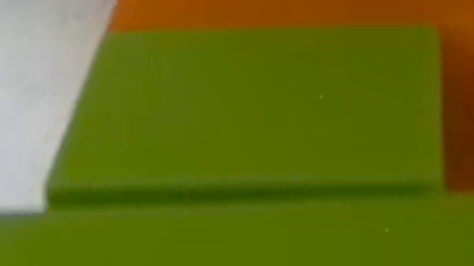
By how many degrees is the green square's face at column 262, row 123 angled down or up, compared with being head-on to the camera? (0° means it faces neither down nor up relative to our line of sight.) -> 51 degrees up
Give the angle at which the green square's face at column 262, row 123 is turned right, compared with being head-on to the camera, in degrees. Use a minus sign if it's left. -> -6
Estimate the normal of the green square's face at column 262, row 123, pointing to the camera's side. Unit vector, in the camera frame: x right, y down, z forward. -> x=-0.08, y=-0.77, z=-0.63
